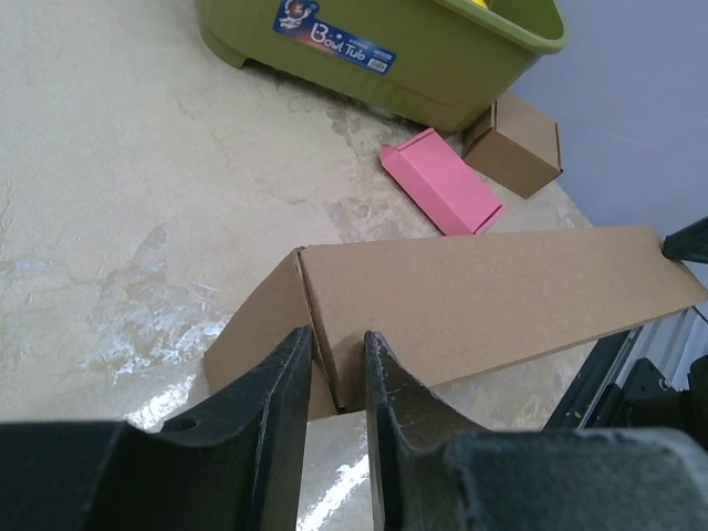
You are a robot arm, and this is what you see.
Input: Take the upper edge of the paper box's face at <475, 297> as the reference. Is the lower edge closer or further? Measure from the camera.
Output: closer
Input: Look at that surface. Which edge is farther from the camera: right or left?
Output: the right edge
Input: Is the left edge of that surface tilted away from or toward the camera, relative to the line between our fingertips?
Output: toward the camera
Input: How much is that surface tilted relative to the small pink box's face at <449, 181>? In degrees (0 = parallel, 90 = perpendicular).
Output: 4 deg
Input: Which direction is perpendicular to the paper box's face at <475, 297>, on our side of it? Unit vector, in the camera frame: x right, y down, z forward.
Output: (0.39, -0.48, -0.79)
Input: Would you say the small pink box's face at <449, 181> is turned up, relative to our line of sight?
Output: yes
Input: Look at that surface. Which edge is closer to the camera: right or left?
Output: the left edge
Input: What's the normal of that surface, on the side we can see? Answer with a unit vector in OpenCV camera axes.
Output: (0.44, -0.45, -0.78)
